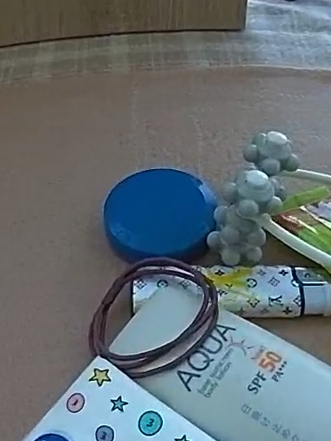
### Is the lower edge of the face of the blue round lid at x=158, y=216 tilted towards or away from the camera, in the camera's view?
Towards.

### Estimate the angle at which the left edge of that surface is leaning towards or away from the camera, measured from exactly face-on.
Away by 1°.

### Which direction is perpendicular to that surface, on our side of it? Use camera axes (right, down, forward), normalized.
[-0.01, -0.63, -0.77]

